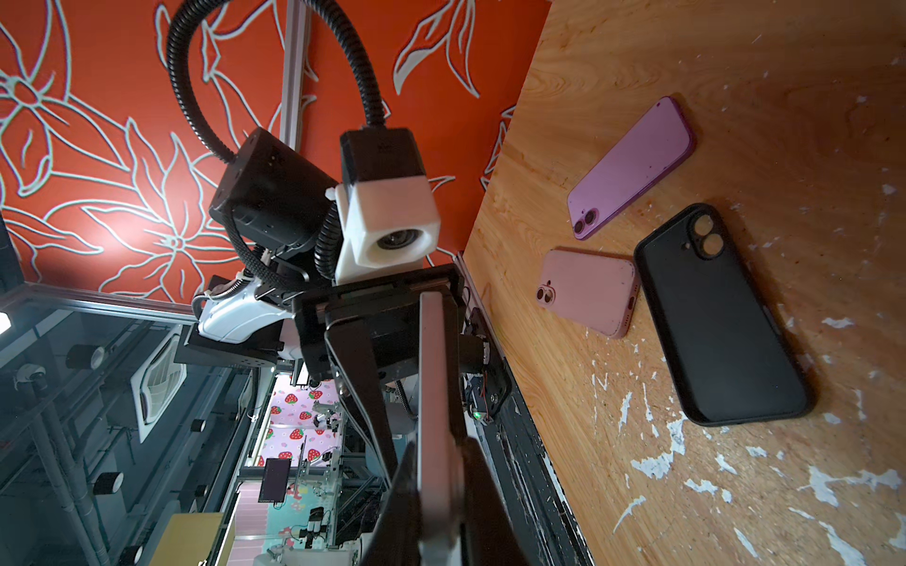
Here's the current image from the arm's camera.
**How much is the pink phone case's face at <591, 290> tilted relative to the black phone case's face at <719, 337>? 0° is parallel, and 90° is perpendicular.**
2°

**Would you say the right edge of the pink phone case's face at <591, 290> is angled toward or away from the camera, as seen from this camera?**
Toward the camera

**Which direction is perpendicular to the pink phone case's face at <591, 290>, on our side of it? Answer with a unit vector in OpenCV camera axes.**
[-0.93, -0.18, -0.32]

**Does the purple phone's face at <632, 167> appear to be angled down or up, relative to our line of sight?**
Up

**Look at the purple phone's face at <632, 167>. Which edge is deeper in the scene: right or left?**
The left edge

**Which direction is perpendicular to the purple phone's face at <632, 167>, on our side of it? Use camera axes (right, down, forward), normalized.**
[-0.93, -0.17, -0.33]

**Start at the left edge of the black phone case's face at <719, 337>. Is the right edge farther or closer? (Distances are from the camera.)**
Closer

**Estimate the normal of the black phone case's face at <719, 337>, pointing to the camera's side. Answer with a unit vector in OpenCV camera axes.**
[-0.94, -0.16, -0.29]

